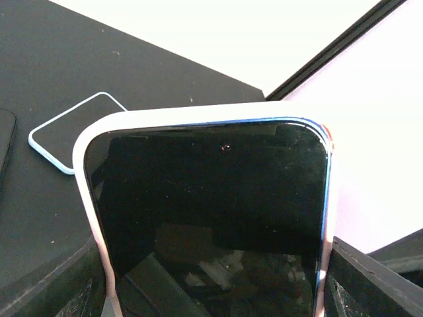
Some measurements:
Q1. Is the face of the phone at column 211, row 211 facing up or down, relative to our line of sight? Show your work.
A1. Normal (right, down, forward): x=-0.02, y=0.31, z=-0.95
Result: down

